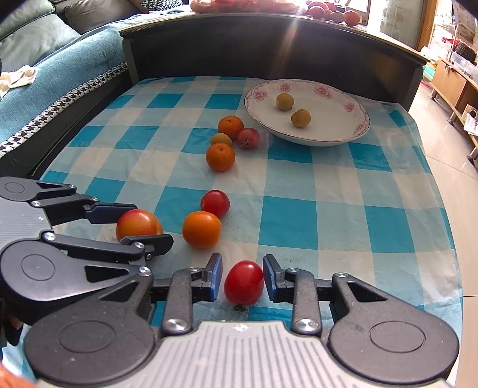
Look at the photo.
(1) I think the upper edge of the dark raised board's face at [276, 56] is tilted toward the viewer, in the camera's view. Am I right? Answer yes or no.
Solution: yes
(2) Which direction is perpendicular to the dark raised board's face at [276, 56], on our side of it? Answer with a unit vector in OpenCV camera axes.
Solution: x=-0.25, y=0.79, z=-0.56
